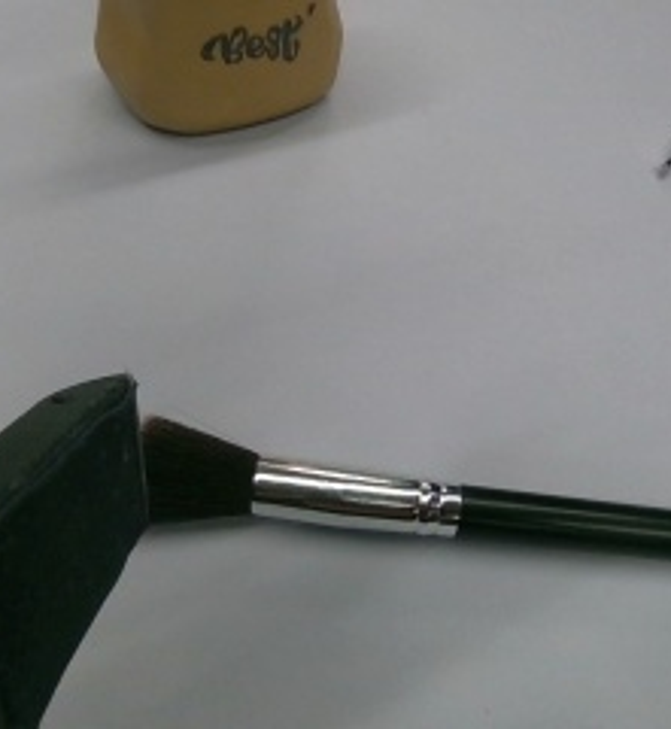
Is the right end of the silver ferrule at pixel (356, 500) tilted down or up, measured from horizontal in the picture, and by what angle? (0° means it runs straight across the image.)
8 deg down.
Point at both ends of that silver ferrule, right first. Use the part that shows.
(460, 514) and (253, 486)
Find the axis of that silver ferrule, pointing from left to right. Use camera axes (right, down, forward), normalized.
x=0.99, y=0.13, z=-0.05
